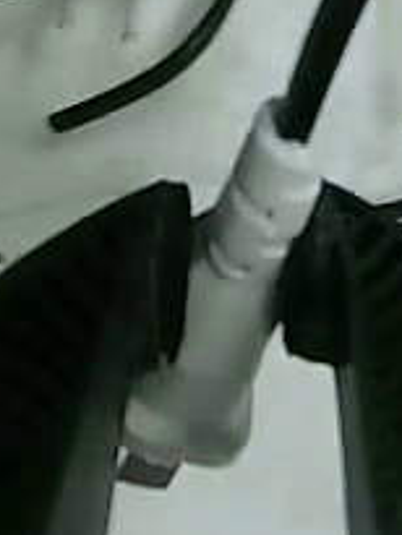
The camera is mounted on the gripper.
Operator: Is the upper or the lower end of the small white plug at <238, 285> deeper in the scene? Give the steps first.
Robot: Ends: upper <296, 111>; lower <176, 472>
Axis, lower to upper (right, down, forward): [0.25, -0.78, -0.57]
Result: Lower.
